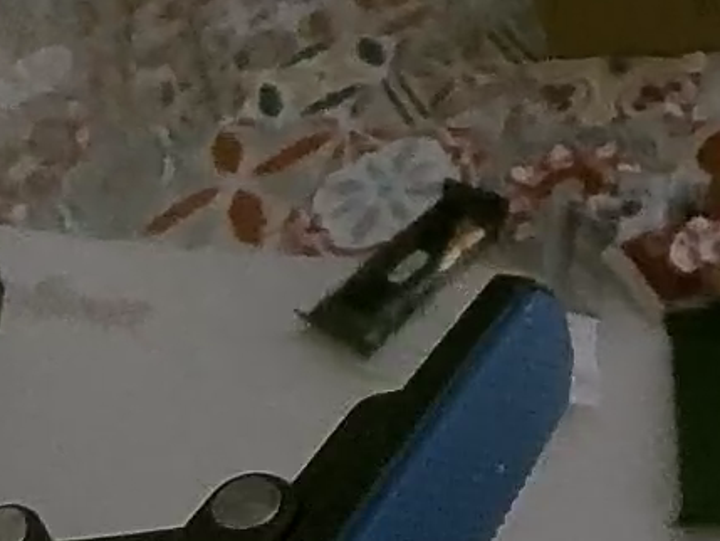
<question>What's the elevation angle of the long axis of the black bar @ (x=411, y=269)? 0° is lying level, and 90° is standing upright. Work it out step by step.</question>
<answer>Ends: right (x=496, y=187); left (x=328, y=352)
Axis, left to right (right, down, forward): [0.70, -0.63, 0.33]
Up: [-0.33, -0.75, -0.57]
Result: 3°</answer>
